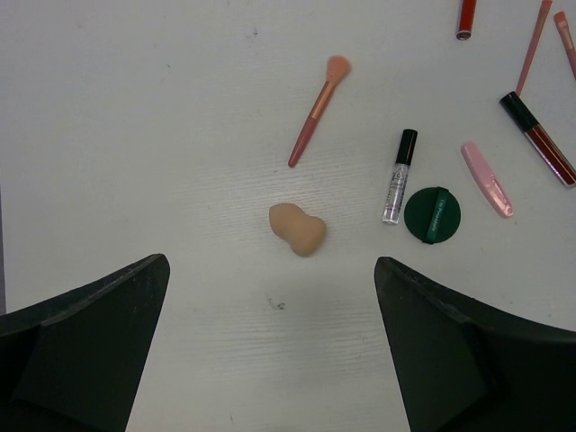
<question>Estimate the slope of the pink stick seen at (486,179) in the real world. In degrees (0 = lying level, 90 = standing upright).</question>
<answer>0 deg</answer>
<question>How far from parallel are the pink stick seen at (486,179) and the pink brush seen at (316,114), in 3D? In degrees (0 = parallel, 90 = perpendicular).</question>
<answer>54 deg</answer>
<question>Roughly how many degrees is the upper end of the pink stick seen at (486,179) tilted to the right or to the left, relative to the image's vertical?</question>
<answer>31 deg left</answer>
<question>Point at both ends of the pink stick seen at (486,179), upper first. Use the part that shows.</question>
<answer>(464,143) and (508,217)</answer>
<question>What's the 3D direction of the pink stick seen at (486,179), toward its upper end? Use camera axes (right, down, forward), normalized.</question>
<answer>[-0.46, -0.88, 0.11]</answer>
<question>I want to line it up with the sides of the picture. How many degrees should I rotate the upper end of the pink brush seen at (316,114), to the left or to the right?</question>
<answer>Turn it 27 deg left</answer>
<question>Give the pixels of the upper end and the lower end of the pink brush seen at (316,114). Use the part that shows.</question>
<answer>(344,57) and (290,166)</answer>
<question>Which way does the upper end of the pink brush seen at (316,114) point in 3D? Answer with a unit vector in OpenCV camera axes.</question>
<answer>[0.44, -0.90, 0.02]</answer>
